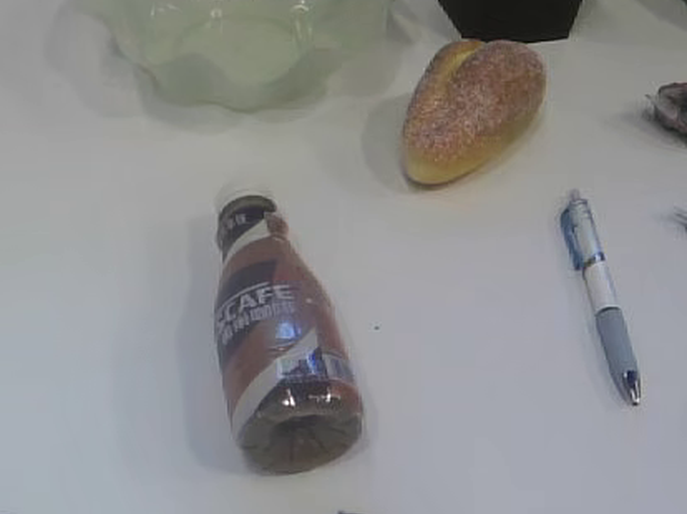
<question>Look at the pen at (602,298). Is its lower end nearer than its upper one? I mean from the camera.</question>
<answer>Yes.</answer>
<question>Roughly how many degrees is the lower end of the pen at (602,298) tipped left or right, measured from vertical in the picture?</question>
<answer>Right by 17 degrees.</answer>
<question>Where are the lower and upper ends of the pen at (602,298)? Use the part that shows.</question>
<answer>(636,405) and (569,192)</answer>
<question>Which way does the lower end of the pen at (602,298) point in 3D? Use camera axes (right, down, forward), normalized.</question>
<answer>[0.05, 0.71, -0.71]</answer>
